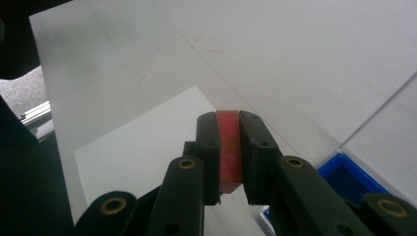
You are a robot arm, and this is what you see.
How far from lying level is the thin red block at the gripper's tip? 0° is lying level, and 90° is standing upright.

2 degrees.

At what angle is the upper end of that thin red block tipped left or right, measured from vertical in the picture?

4 degrees left.

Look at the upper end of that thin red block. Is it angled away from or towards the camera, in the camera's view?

Away.

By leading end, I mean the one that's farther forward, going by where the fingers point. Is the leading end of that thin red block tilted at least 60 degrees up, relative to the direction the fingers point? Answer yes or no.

No.

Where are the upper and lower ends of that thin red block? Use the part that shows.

[228, 110] and [233, 193]

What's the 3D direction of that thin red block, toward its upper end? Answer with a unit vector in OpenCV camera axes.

(-0.01, -0.85, 0.53)

